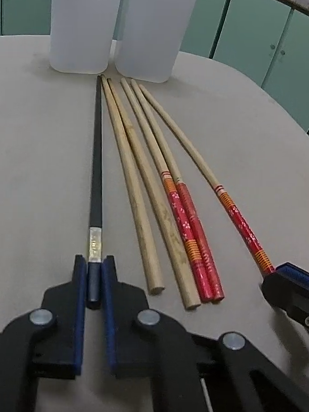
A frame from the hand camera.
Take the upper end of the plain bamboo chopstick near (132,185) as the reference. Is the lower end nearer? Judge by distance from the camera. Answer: Yes.
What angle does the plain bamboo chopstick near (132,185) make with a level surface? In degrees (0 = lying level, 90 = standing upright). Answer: 0 deg.
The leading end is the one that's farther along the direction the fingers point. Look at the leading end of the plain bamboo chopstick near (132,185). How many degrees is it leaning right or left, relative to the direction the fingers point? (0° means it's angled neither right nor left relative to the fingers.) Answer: Left by 5 deg.
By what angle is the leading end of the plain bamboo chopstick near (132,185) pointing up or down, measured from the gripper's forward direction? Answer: Up by 33 deg.
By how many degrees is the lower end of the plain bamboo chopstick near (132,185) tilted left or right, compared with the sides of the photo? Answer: Right by 14 deg.
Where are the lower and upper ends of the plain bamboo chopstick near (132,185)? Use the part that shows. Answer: (157,294) and (103,77)
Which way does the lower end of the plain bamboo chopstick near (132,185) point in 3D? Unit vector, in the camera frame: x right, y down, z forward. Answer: (0.22, 0.76, -0.61)
